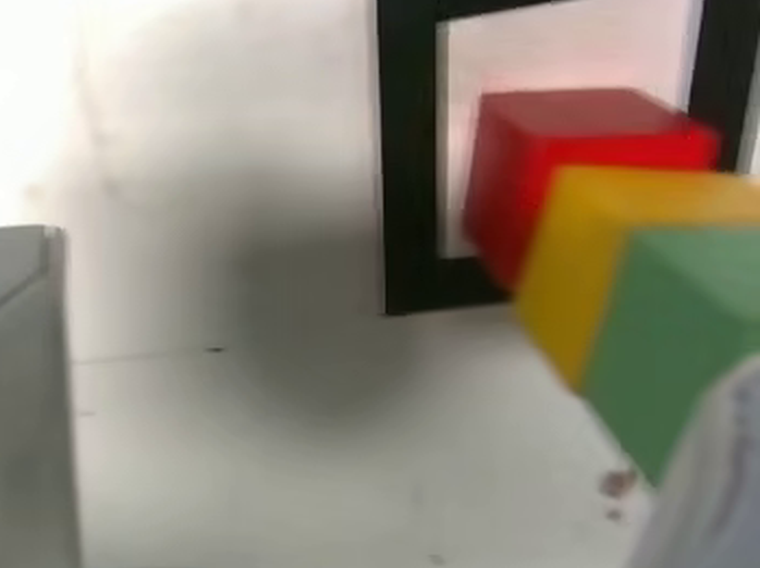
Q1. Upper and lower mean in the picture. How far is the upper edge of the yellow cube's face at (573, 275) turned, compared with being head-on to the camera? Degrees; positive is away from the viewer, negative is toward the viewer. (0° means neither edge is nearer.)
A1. 0

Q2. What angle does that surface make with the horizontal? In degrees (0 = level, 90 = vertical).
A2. 86°

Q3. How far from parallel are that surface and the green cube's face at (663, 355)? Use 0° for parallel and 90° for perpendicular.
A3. 2°

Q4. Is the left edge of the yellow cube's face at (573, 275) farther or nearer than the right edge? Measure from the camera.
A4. farther

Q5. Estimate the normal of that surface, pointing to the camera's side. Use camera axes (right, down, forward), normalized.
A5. [-0.95, 0.00, -0.31]

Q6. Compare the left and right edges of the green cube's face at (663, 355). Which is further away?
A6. left

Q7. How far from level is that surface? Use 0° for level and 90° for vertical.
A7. 85°

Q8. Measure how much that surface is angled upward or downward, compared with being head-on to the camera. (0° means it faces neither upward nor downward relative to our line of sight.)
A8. 5° down

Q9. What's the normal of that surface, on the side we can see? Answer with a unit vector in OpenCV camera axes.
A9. [-0.95, 0.03, -0.31]

